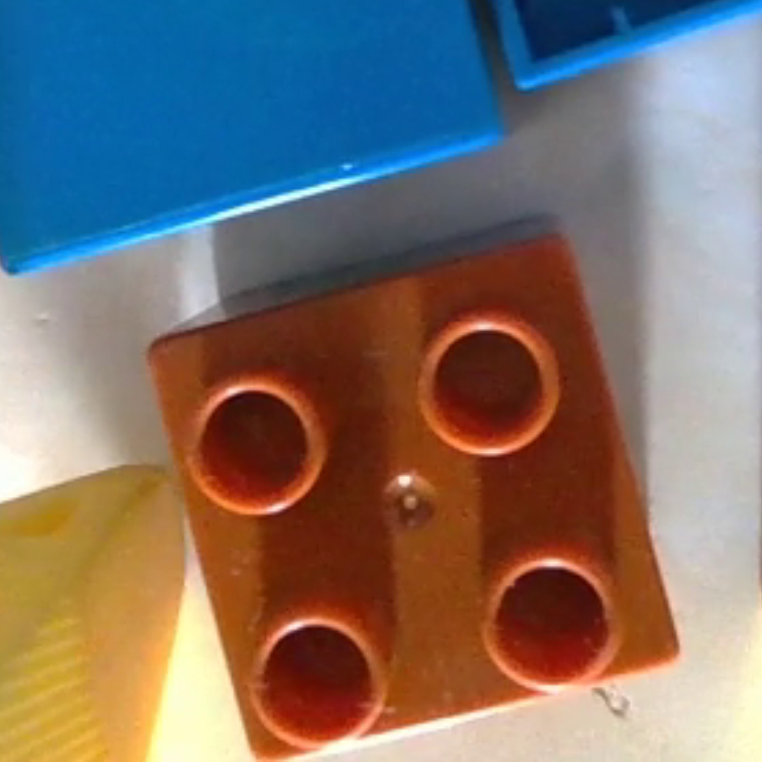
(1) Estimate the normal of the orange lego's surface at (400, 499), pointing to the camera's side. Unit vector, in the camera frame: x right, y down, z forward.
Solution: (-0.15, 0.18, -0.97)
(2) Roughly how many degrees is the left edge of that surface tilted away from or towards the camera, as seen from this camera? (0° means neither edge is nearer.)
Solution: Away from the camera by 8°
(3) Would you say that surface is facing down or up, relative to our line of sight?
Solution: Down
